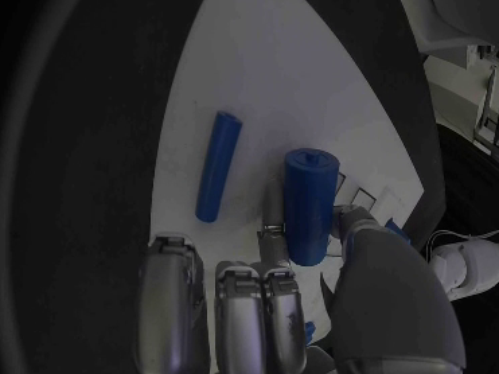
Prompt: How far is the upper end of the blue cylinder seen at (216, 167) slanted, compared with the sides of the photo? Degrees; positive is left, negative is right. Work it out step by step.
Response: Ends: upper (231, 114); lower (205, 221)
Result: -14

